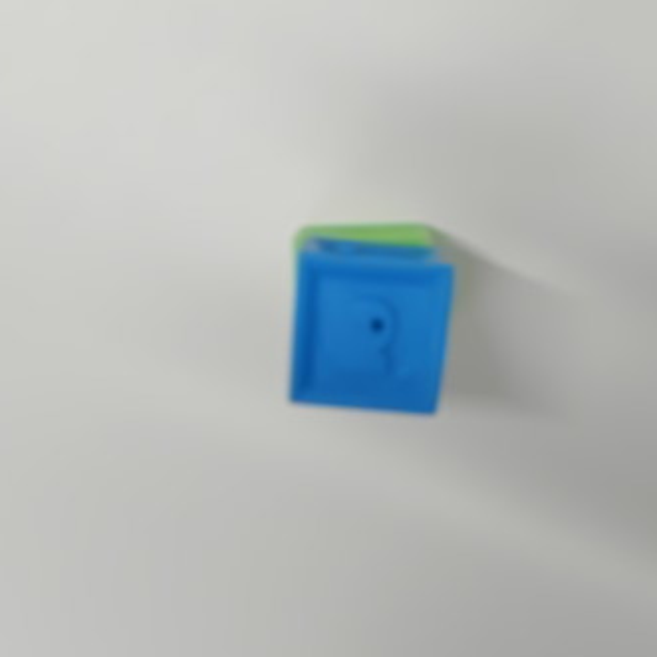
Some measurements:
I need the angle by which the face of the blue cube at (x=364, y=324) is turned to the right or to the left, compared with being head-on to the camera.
To the right by 4°
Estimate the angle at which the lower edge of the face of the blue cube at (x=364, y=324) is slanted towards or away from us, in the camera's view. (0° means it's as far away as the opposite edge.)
Away from us by 7°
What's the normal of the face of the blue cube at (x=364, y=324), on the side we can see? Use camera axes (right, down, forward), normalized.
[0.04, 0.12, -0.99]
